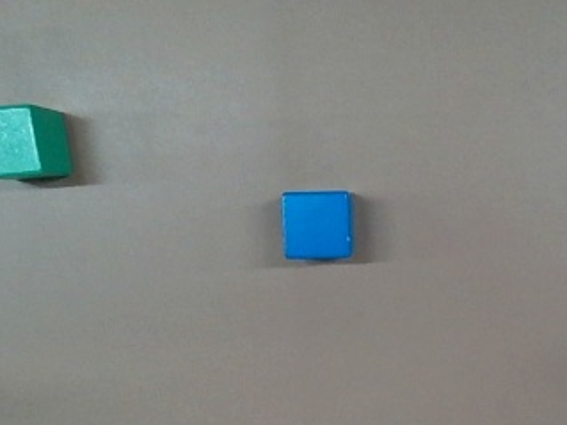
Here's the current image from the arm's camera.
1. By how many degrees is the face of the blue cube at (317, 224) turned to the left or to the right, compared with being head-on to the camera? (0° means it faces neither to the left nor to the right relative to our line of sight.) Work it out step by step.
Normal (right, down, forward): (-0.13, 0.03, -0.99)
Result: 5 degrees left
